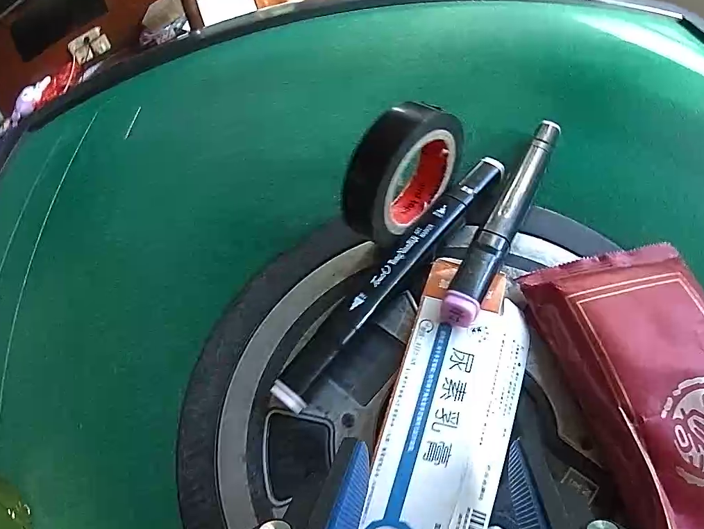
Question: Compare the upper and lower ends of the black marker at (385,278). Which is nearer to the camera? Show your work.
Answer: Ends: lower (279,402); upper (497,160)
Axis, upper to lower (right, down, forward): x=-0.65, y=0.69, z=-0.31
Result: the lower end

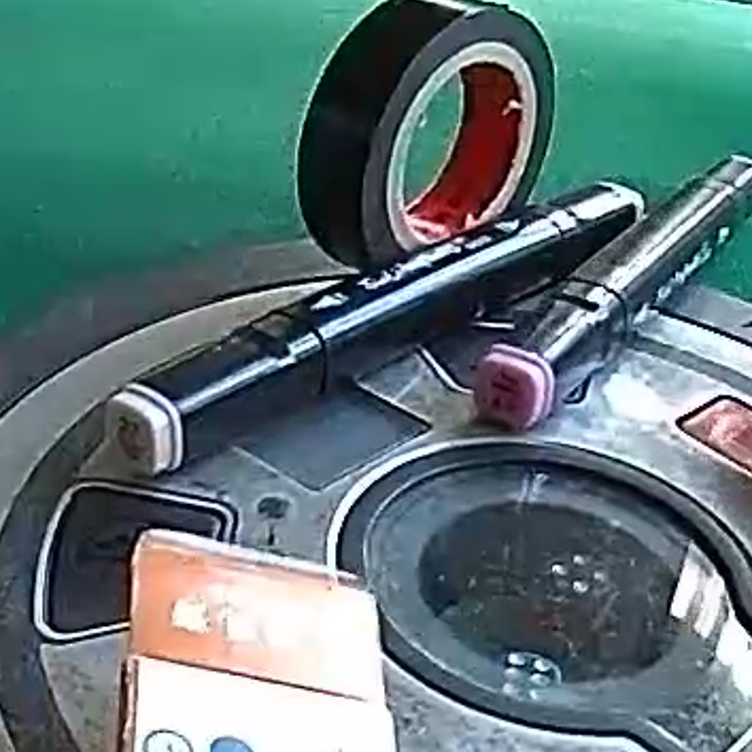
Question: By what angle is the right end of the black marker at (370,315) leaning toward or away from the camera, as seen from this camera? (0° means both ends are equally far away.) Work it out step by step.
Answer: Ends: right (644,204); left (101,442)
Axis, left to right (right, down, forward): x=0.68, y=-0.34, z=0.64
Result: away from the camera by 44 degrees

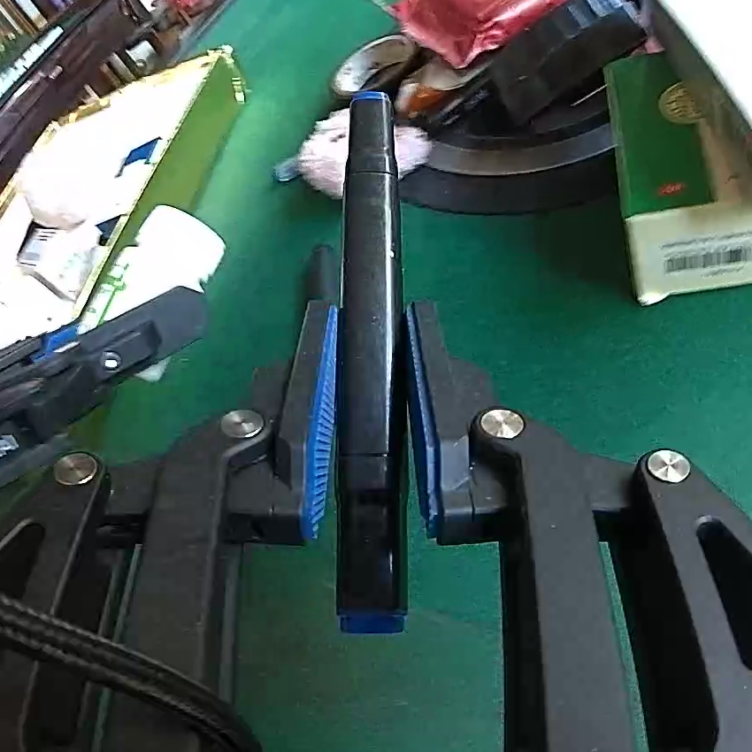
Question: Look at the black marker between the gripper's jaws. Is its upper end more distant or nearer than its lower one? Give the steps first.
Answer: Ends: upper (370,92); lower (372,632)
Axis, lower to upper (right, down, forward): x=-0.01, y=-0.95, z=0.31
Result: more distant

